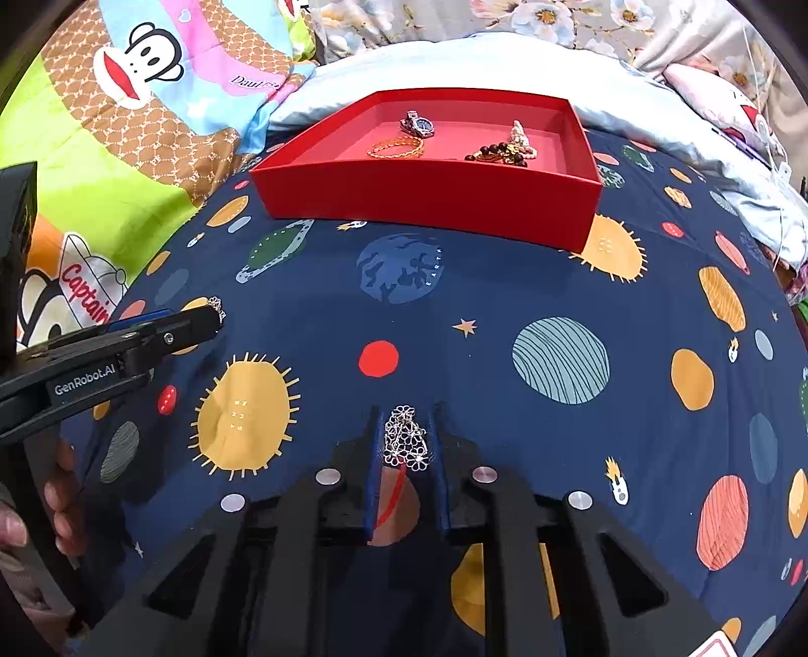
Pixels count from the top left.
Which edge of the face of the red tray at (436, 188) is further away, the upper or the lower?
The lower edge.

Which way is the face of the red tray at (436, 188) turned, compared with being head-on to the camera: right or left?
Left.

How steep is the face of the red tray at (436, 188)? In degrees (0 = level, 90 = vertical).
89°.

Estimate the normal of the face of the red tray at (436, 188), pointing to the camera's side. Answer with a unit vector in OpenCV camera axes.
(-0.34, 0.80, -0.49)

